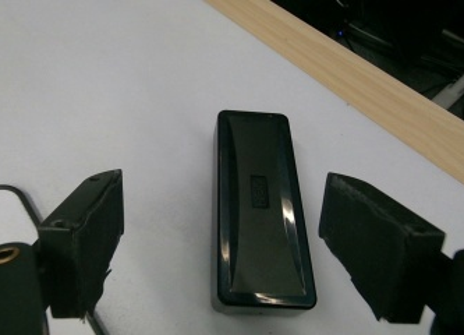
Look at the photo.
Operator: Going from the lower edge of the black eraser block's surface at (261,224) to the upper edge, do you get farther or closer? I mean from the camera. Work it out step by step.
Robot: Normal (right, down, forward): [0.15, -0.51, -0.85]
Result: farther
